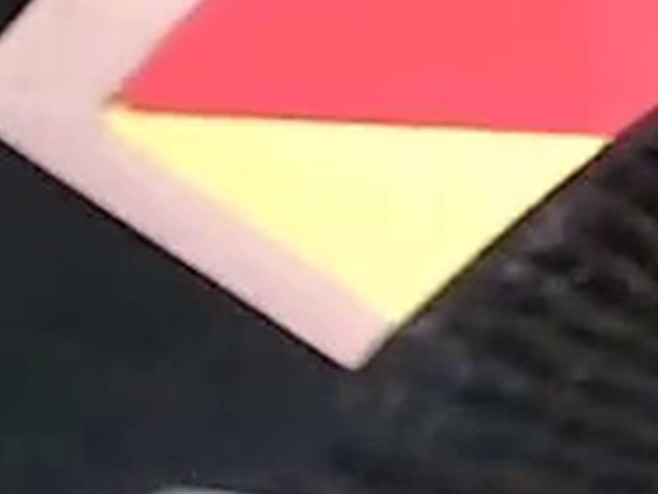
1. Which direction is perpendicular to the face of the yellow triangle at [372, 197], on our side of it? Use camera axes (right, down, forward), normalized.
[-0.36, 0.70, -0.62]
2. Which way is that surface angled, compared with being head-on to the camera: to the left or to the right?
to the left
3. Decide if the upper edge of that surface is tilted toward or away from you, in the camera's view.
toward me
